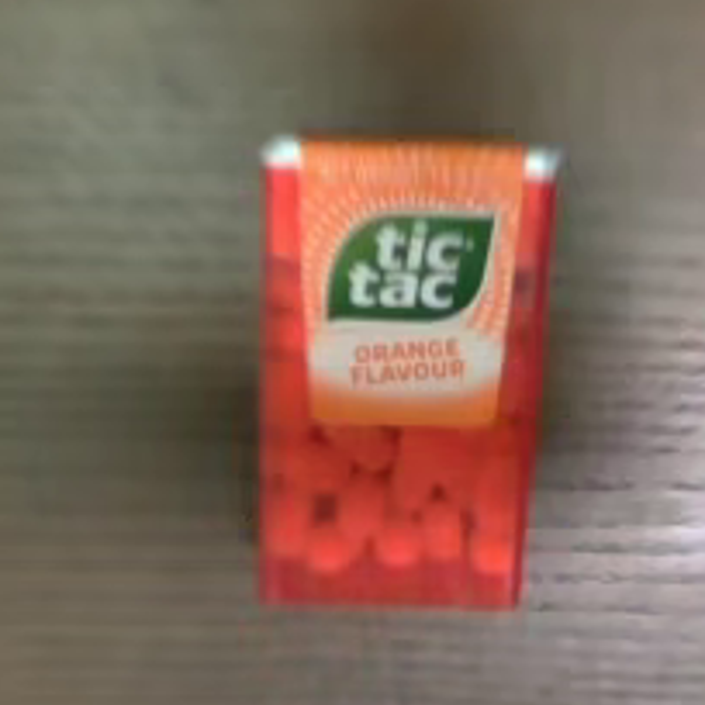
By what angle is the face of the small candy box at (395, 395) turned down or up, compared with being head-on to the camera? 21° down.
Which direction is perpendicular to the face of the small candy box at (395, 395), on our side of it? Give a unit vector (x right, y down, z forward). (-0.04, 0.32, -0.95)
